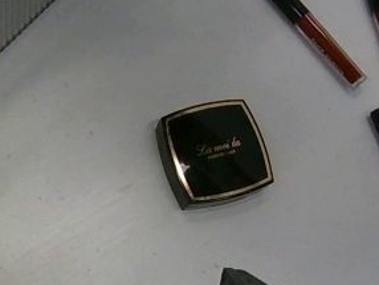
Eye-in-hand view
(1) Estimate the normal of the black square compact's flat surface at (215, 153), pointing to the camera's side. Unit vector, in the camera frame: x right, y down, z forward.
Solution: [0.29, -0.35, -0.89]
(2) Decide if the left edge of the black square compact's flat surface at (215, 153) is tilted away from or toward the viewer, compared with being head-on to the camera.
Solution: Toward
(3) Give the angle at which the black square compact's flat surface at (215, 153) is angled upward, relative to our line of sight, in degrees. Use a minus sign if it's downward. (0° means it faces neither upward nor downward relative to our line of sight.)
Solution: 21
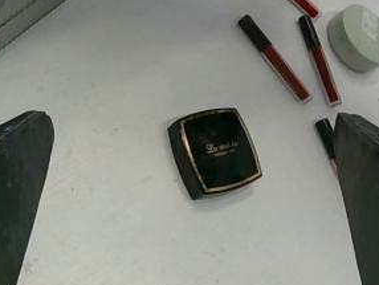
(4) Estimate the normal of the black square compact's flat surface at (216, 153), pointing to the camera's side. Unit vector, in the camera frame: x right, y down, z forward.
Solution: [0.48, -0.33, -0.82]
